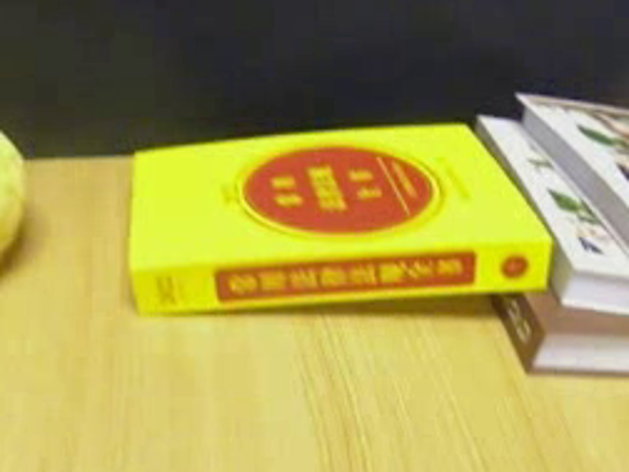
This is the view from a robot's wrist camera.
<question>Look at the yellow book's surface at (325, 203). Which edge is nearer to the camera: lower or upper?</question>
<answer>lower</answer>
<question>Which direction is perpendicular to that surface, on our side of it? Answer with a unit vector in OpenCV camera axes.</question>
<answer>(-0.04, -0.83, -0.55)</answer>
